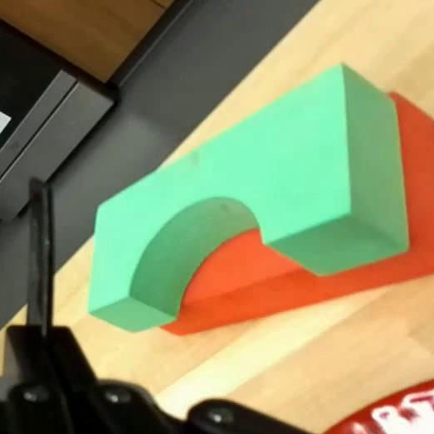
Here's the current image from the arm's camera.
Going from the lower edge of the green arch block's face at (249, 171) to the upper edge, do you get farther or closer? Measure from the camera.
Farther
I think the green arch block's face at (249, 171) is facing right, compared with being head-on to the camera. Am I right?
No
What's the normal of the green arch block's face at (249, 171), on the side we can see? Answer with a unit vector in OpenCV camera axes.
x=-0.67, y=-0.39, z=-0.63
